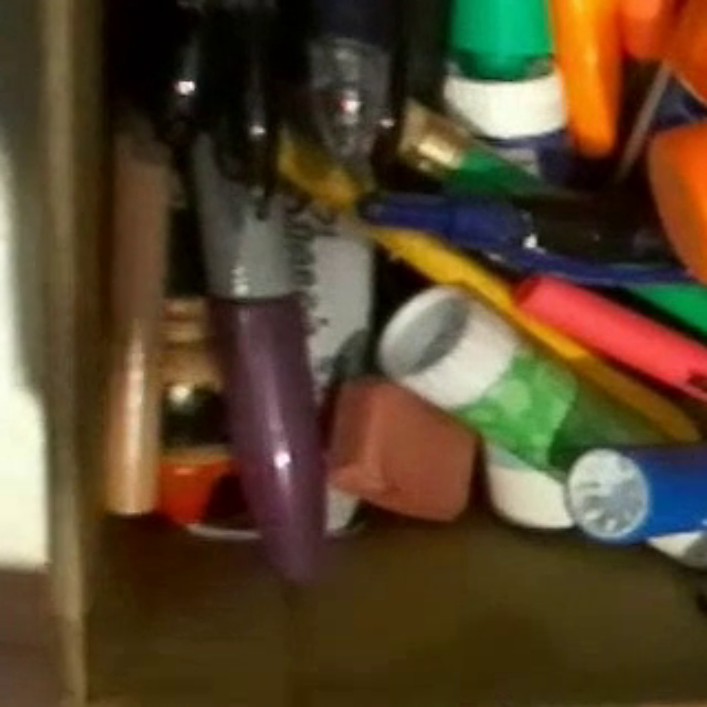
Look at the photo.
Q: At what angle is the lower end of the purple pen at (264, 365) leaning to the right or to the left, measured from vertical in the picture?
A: right by 10°
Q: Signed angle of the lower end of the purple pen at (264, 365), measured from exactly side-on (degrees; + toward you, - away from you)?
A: -15
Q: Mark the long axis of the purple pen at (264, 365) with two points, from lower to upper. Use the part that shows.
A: (301, 582) and (226, 138)
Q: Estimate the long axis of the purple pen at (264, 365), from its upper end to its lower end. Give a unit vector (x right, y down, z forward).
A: (0.08, 0.96, 0.26)
